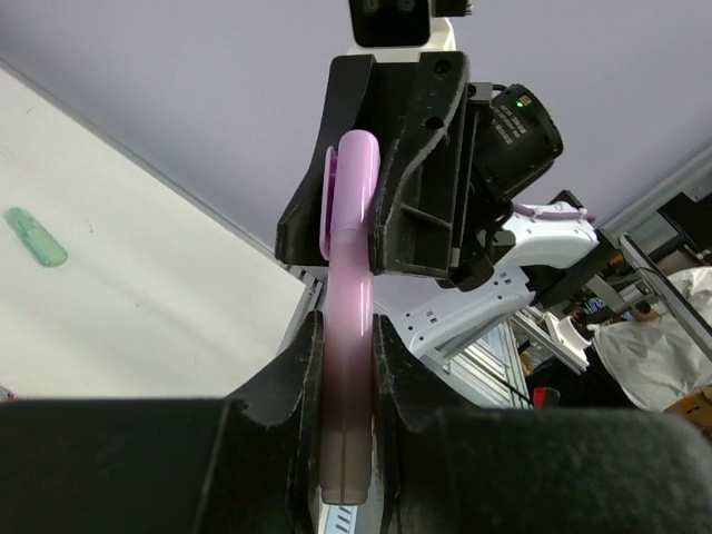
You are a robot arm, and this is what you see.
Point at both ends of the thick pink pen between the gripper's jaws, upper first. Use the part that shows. column 348, row 130 and column 347, row 504
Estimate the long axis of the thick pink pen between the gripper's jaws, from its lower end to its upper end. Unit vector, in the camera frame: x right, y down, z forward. x=0.00, y=-0.95, z=0.32
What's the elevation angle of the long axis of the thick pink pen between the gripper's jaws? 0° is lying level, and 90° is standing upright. 27 degrees.
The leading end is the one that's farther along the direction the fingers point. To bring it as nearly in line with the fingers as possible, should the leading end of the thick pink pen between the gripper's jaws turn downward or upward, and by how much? Turn it 23 degrees down.
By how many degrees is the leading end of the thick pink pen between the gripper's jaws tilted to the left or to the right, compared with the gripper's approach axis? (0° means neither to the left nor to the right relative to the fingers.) 1 degree left.
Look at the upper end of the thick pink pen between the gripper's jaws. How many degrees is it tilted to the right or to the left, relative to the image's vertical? 0 degrees.
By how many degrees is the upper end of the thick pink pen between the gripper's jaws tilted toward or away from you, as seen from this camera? 15 degrees away.
